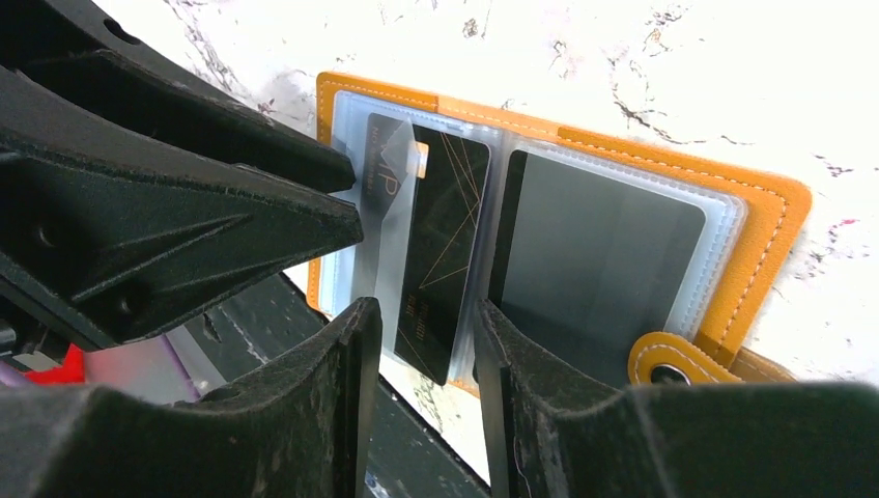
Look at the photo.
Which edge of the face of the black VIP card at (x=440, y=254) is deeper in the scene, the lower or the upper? Lower.
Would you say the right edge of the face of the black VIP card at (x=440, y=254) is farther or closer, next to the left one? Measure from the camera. Closer.
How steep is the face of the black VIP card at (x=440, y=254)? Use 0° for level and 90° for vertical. 3 deg.
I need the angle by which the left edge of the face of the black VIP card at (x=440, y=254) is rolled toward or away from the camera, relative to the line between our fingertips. 37 deg away.
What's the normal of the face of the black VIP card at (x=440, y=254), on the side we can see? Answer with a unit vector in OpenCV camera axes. (-0.61, 0.22, -0.76)
